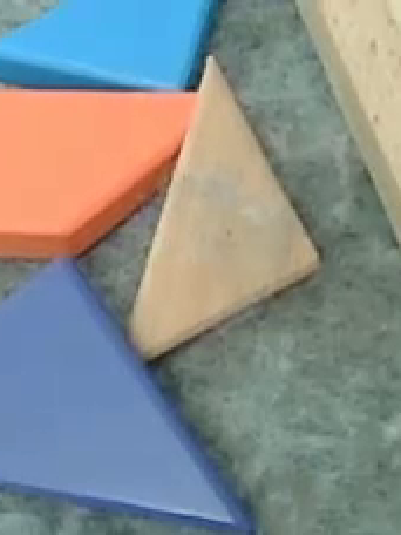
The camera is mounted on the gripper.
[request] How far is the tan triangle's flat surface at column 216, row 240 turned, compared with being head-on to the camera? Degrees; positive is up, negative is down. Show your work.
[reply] Normal (right, down, forward): [0.06, -0.25, -0.97]
Result: 16
